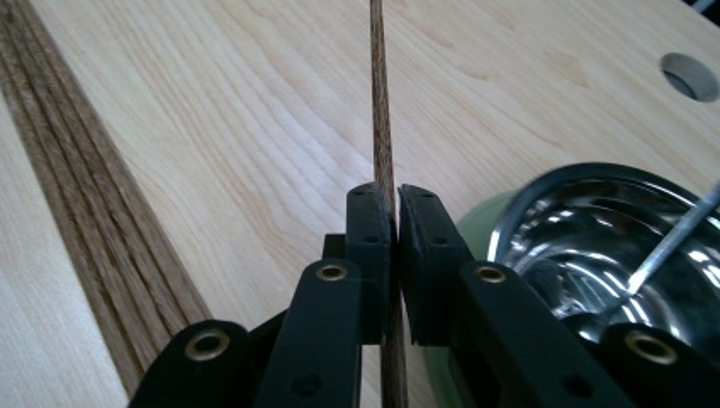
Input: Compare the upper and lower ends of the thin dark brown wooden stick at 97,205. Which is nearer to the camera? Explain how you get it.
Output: Ends: upper 2,0; lower 170,370
Axis, lower to upper (right, down, forward): [-0.55, -0.79, 0.27]
Result: lower
